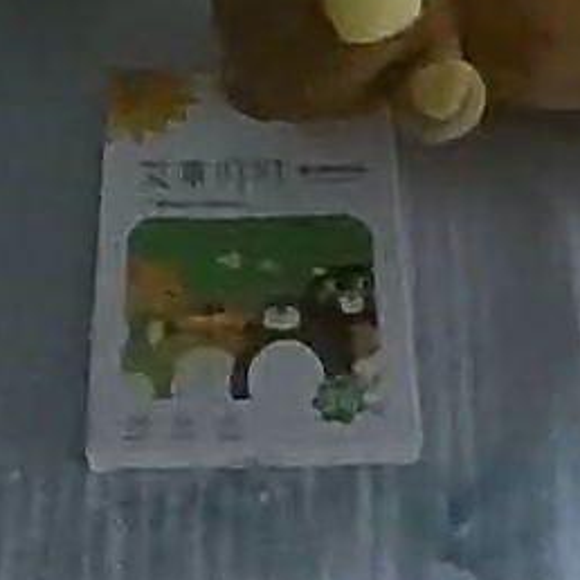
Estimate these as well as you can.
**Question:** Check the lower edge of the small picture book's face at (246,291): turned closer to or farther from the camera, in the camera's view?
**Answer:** closer to the camera

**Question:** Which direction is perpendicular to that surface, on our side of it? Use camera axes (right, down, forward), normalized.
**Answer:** [0.01, -0.45, -0.89]

